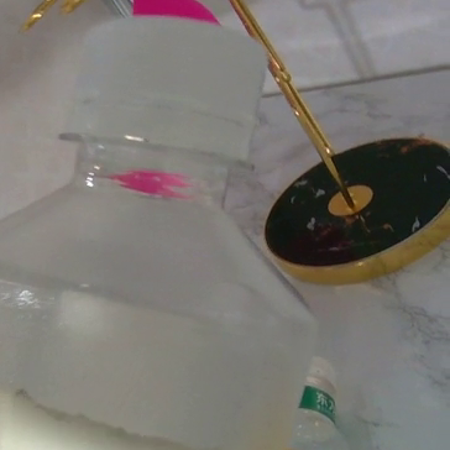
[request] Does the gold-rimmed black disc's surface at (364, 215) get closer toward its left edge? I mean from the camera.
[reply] Nope
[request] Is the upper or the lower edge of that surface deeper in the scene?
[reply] The upper edge
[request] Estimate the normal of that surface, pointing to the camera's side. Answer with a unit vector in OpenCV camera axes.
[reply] (-0.49, -0.67, -0.56)
